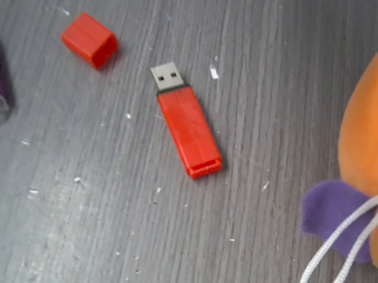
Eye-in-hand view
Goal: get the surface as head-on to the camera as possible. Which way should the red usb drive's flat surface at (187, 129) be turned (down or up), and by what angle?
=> turn it down by 33 deg
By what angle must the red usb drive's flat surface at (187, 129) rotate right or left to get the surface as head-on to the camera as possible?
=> turn it right by 8 deg
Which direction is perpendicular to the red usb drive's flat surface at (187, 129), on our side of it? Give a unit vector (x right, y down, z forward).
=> (-0.11, -0.51, -0.85)
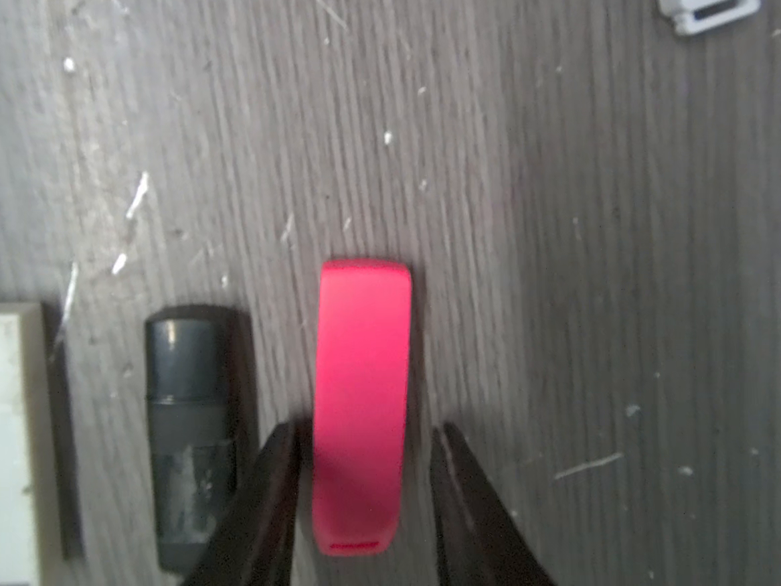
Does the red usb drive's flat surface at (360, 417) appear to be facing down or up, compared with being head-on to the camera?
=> down
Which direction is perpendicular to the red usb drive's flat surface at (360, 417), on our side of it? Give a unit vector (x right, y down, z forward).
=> (0.10, 0.33, -0.94)
